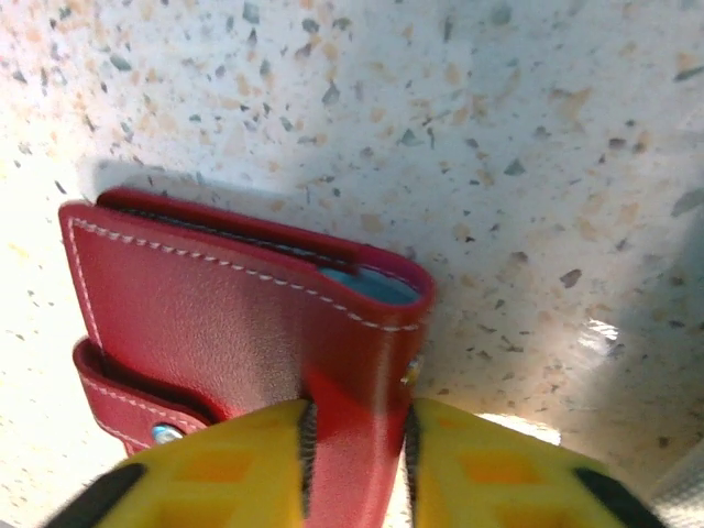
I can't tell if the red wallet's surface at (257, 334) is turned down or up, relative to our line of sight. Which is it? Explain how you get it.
Normal (right, down, forward): x=-0.33, y=0.43, z=-0.84
Result: Down.
